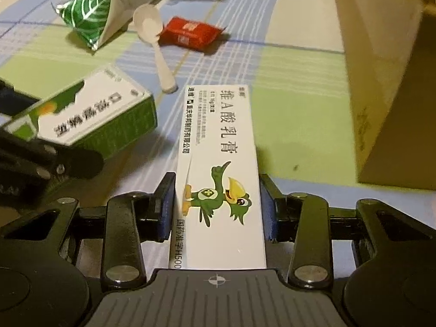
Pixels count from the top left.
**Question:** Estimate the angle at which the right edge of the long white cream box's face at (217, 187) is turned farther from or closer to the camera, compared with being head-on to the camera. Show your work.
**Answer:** Normal (right, down, forward): (-0.02, -0.60, -0.80)
Result: 2 degrees closer

